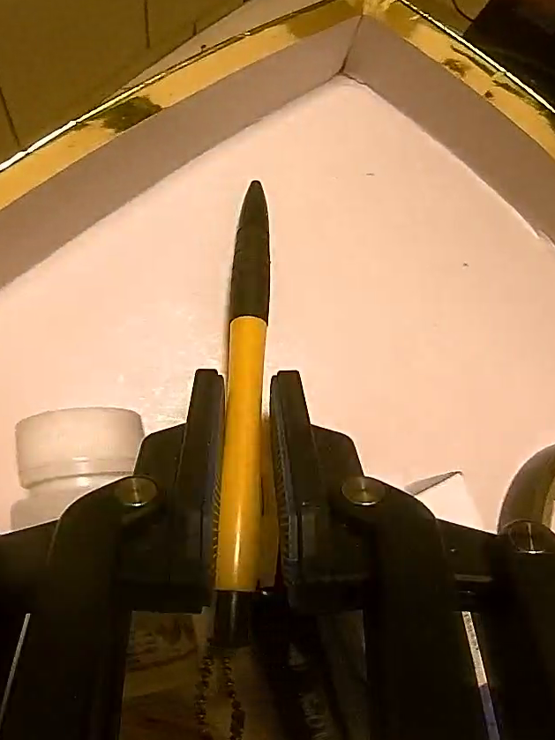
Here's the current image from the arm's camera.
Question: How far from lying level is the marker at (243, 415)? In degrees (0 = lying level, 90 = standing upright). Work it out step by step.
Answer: Ends: upper (255, 180); lower (231, 648)
Axis, lower to upper (right, down, forward): x=0.01, y=-0.88, z=0.47
Up: x=0.16, y=-0.30, z=-0.94
Result: 10 degrees.

